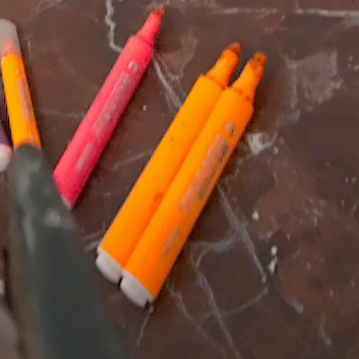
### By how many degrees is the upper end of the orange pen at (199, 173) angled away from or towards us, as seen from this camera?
17 deg away from us

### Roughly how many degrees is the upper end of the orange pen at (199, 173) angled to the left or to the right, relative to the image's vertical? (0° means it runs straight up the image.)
28 deg to the right

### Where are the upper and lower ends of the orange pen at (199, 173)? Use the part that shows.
(263, 54) and (131, 300)

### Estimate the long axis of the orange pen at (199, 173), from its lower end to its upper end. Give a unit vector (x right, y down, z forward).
x=0.54, y=-0.80, z=0.27

